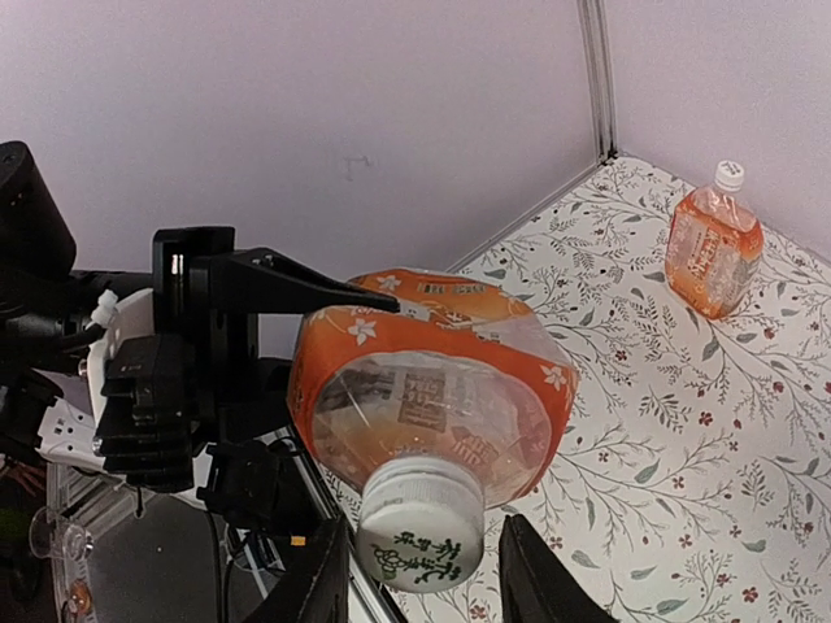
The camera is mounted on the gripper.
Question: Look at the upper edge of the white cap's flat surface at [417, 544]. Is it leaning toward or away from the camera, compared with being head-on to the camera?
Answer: toward the camera

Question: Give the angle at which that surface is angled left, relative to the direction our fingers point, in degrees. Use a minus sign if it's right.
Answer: 4

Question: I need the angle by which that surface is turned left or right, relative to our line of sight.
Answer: left by 6°

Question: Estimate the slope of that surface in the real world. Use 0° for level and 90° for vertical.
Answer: 49°

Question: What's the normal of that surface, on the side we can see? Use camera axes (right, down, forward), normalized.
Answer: (-0.08, 0.15, -0.99)

